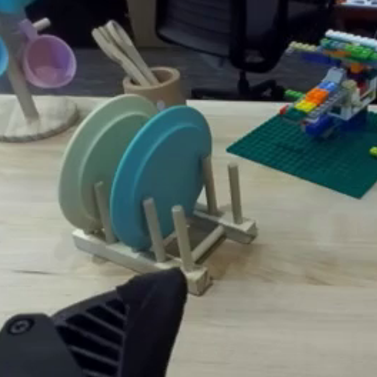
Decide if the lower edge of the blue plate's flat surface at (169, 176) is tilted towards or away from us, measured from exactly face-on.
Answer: Away from us
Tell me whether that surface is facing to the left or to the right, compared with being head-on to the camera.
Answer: To the right
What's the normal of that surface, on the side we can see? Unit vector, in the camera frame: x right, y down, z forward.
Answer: x=0.79, y=0.36, z=-0.50
